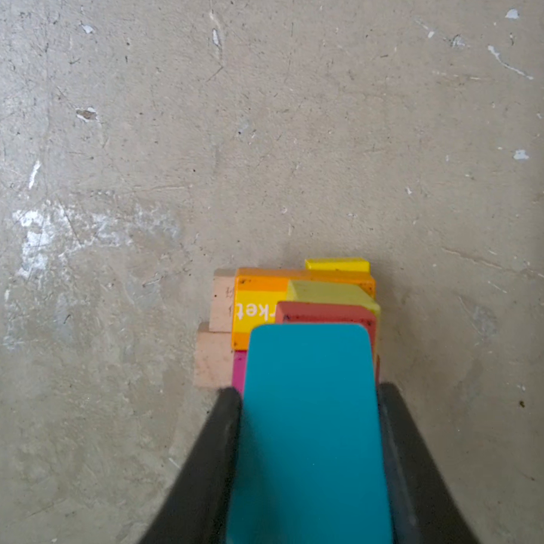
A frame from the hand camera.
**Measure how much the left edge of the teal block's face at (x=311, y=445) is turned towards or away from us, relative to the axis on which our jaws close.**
Away from us by 1 degree

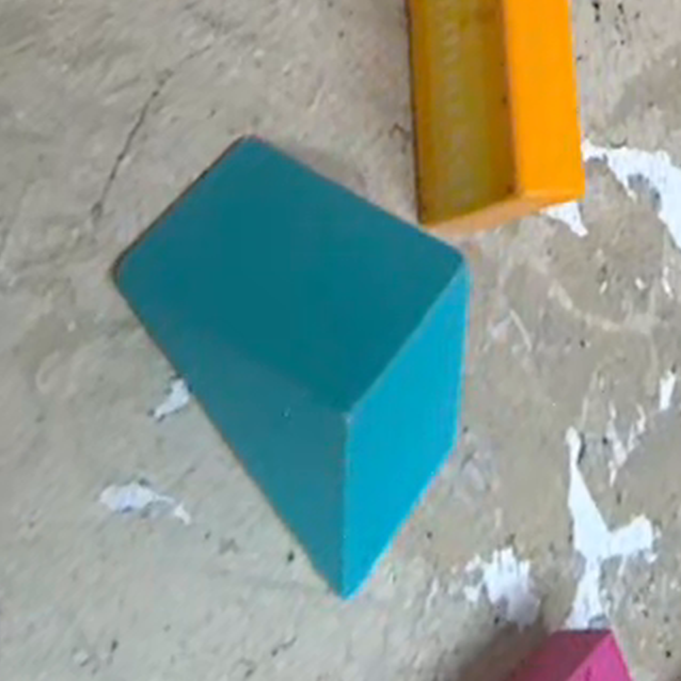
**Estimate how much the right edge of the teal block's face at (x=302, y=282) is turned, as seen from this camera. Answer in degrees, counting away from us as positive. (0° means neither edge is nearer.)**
-5

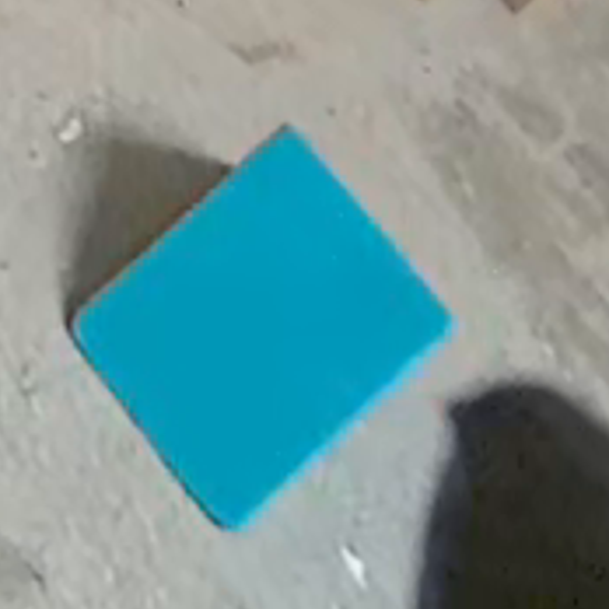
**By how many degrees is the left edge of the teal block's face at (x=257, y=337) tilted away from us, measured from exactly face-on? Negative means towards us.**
-11

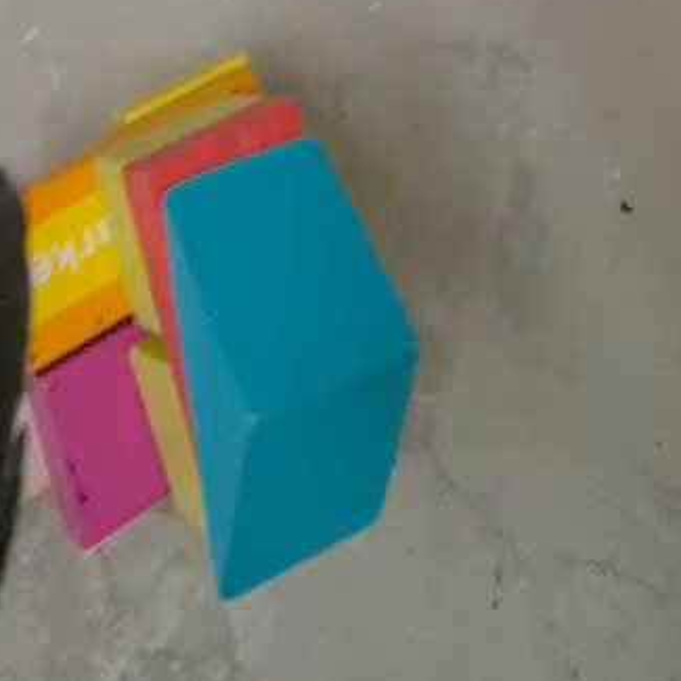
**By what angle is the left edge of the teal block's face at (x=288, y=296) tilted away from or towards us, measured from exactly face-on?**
Towards us by 6 degrees

